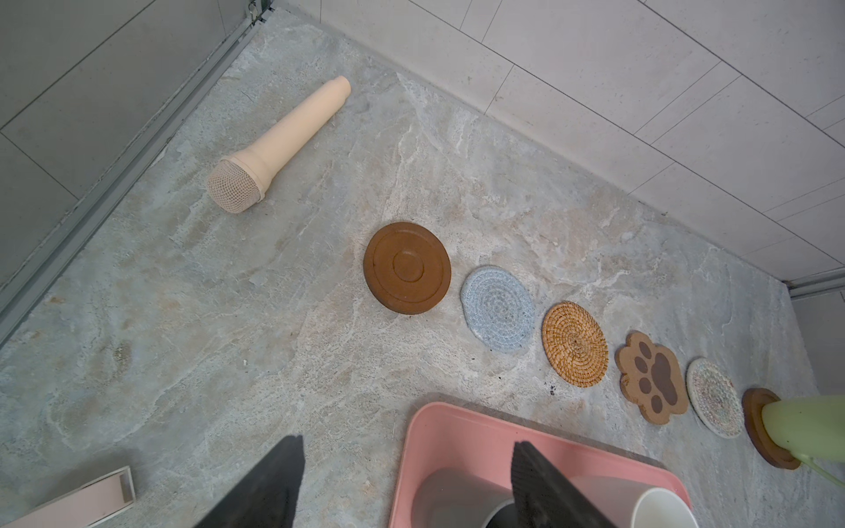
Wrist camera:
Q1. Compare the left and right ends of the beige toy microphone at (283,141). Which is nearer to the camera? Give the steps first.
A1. Ends: right (348,80); left (217,203)
Axis, left to right (right, down, forward): x=0.35, y=-0.74, z=0.57
Result: left

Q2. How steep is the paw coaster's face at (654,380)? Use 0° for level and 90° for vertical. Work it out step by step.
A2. Normal (right, down, forward): x=0.34, y=-0.39, z=-0.86
Up: x=0.34, y=-0.39, z=-0.86
Result: 0 deg

